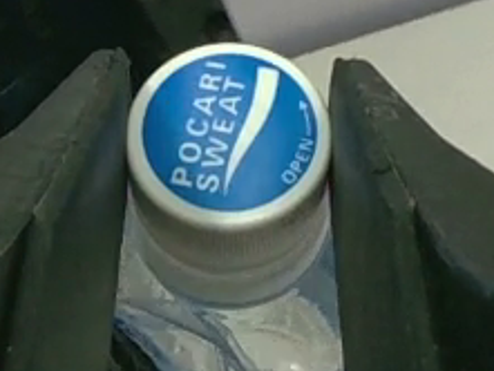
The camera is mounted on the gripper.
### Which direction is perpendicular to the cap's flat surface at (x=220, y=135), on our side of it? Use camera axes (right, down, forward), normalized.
x=-0.14, y=-0.23, z=-0.96

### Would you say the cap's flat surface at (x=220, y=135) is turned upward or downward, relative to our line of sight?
upward

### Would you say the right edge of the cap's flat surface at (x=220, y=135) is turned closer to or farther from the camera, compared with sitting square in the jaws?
closer to the camera

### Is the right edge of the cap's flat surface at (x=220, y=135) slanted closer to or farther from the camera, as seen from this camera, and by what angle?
closer to the camera by 10°

